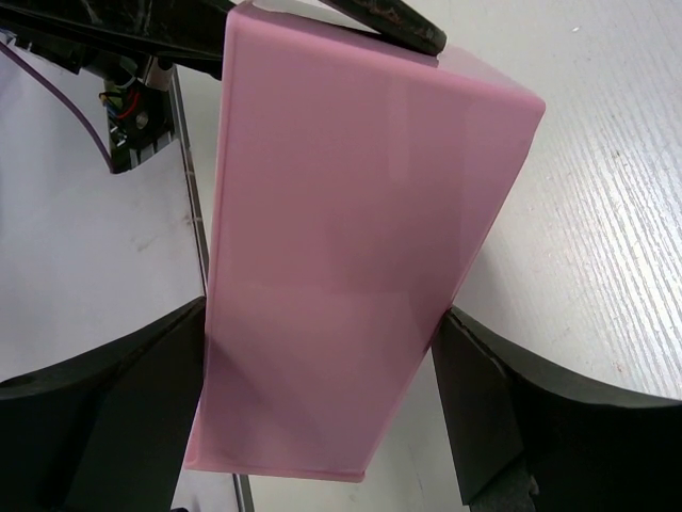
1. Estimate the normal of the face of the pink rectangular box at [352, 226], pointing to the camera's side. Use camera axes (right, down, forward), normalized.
[0.10, 0.54, -0.83]
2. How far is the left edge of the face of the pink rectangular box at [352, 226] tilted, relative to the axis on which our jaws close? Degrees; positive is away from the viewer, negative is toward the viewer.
-6
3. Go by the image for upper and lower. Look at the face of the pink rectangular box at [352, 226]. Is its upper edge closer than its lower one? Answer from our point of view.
yes
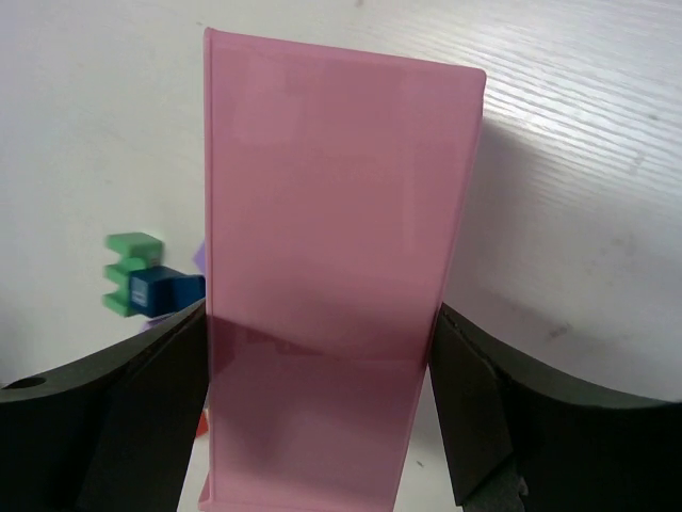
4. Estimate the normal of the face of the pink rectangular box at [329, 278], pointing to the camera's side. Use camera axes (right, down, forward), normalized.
[0.04, 0.37, -0.93]
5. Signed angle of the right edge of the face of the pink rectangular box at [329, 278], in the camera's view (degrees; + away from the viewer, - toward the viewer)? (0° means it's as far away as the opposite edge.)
1
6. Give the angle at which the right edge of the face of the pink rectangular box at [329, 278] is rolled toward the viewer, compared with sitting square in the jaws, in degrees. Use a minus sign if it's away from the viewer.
-2
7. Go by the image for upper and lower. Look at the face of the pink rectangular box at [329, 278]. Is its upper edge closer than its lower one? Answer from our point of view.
yes
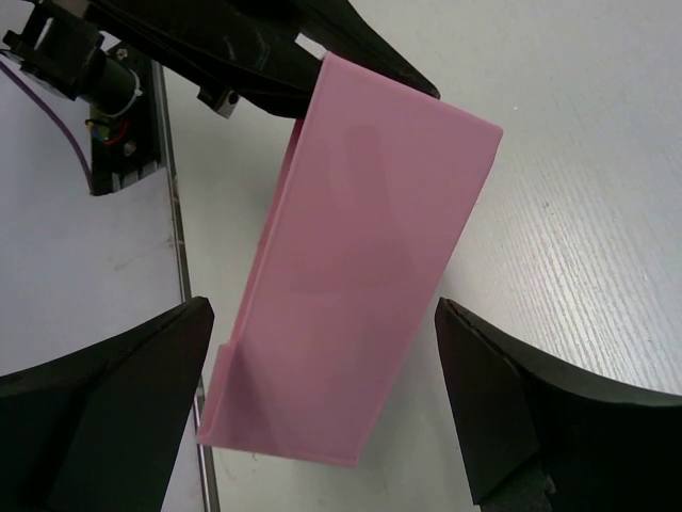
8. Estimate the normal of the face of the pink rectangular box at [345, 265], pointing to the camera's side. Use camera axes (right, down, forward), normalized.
[0.18, 0.35, -0.92]
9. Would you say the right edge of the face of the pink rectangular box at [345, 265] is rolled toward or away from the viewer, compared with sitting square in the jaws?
away
